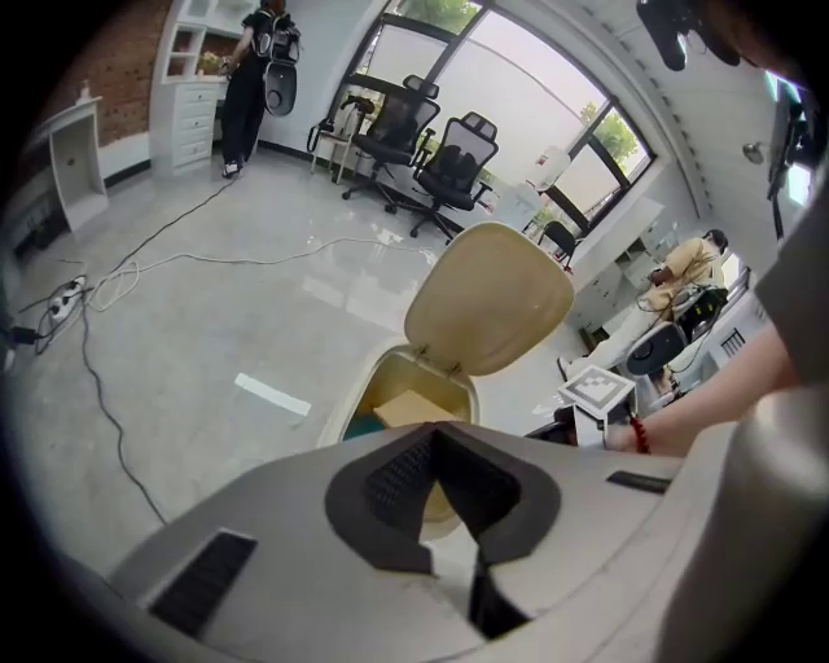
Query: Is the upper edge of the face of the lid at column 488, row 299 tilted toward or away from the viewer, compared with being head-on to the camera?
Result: Toward
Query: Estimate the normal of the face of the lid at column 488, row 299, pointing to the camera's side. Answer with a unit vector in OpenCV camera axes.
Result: [-0.25, 0.56, -0.79]
